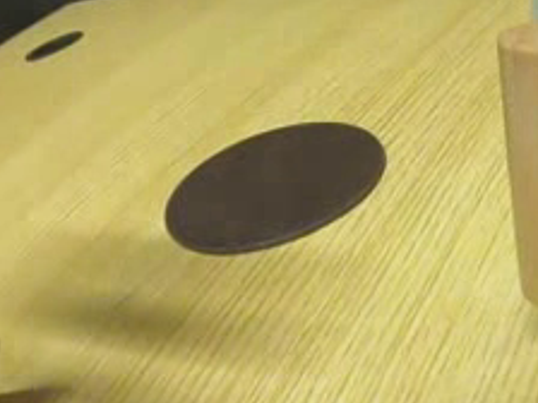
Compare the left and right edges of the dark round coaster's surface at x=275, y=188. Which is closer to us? Right
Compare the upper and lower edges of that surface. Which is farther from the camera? Upper
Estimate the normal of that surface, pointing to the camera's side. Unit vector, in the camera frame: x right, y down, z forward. (-0.31, -0.79, -0.53)
